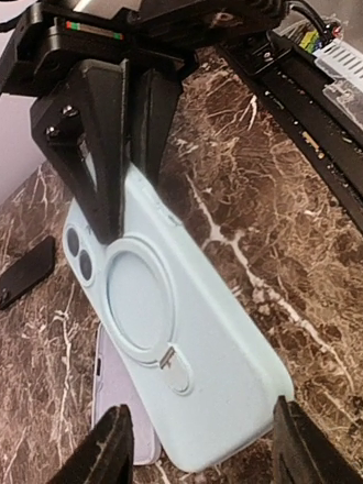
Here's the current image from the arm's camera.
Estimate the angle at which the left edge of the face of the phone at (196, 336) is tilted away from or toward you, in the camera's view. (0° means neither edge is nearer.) 48 degrees away
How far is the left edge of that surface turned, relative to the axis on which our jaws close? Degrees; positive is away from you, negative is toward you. 46
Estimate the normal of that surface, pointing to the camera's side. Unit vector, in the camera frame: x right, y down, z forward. x=-0.75, y=0.02, z=-0.66
